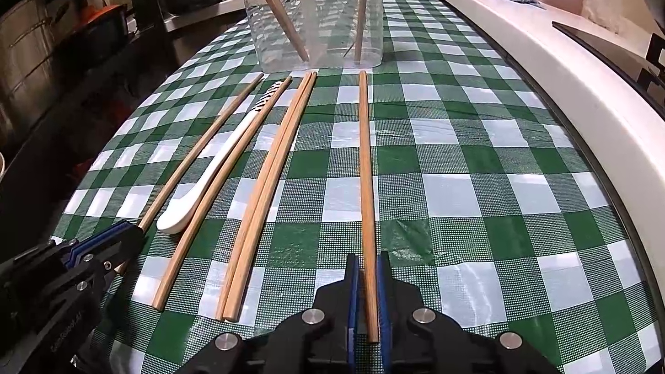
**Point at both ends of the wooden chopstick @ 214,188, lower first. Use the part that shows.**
156,309 and 291,77

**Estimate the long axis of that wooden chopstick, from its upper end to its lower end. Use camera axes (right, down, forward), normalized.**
(-0.22, 0.73, -0.64)

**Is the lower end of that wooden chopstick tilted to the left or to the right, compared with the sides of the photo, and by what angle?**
To the left by 30°.

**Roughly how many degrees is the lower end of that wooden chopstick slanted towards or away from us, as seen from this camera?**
Towards us by 38°.

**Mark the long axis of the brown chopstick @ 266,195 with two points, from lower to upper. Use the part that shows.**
230,321 and 315,73

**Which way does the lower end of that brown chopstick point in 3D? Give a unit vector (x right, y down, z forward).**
(-0.12, 0.74, -0.66)

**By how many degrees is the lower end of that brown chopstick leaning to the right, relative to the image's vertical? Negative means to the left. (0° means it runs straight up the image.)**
-19

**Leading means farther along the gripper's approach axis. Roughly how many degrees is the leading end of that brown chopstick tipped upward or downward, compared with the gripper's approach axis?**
Upward by 35°.

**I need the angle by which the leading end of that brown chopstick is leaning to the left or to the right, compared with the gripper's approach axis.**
To the right by 3°.

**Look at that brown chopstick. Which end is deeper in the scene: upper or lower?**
The upper end.

